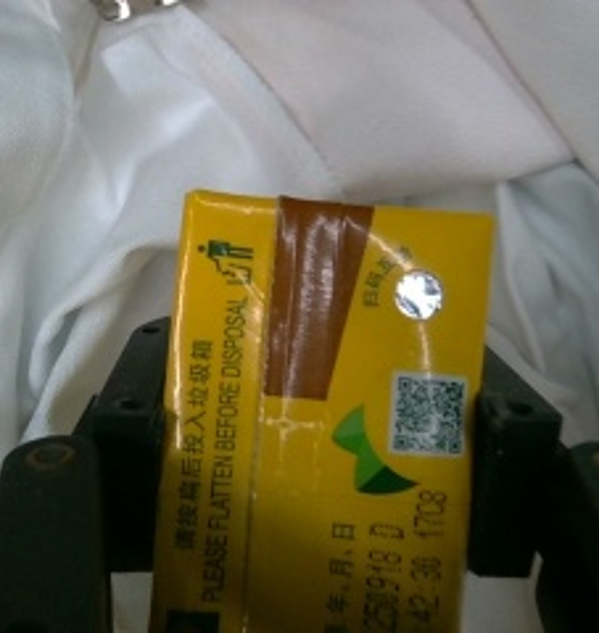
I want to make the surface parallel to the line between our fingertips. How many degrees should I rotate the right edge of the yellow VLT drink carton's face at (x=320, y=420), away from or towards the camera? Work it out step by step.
Normal (right, down, forward): [0.08, -0.03, -1.00]
Line between the fingertips: [0.99, 0.01, 0.11]
Result: turn it 1° away from the camera
